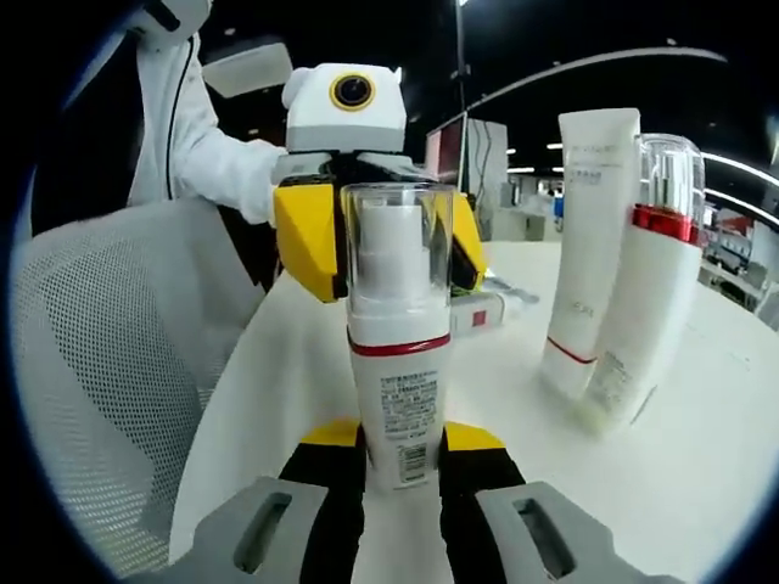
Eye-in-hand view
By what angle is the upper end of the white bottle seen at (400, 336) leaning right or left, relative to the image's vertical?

Left by 4°.

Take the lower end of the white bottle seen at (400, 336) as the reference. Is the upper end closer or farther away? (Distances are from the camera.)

Closer.

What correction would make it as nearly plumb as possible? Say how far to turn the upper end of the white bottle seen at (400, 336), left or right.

Turn it right by 1°.

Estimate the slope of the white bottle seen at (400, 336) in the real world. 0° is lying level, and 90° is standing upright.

83°.

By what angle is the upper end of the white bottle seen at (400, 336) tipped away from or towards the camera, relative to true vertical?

Away from the camera by 7°.

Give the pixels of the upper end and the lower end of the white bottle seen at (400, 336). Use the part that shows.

(391, 183) and (410, 487)

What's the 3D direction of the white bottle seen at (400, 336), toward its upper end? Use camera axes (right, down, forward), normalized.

[-0.07, -0.97, -0.24]

